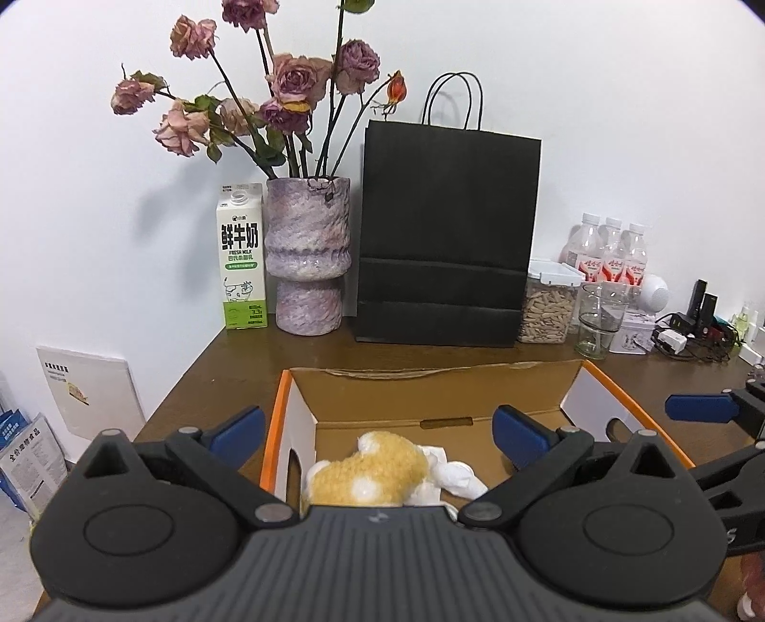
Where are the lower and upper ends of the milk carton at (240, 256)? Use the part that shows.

(248, 328) and (237, 184)

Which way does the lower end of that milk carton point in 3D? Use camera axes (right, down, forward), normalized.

(-0.02, 0.94, 0.35)

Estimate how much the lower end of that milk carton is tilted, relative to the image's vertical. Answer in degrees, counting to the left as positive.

-4

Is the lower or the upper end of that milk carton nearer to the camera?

the upper end

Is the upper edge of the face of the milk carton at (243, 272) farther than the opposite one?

no

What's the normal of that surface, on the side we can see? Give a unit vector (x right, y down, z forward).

(0.24, 0.35, -0.90)

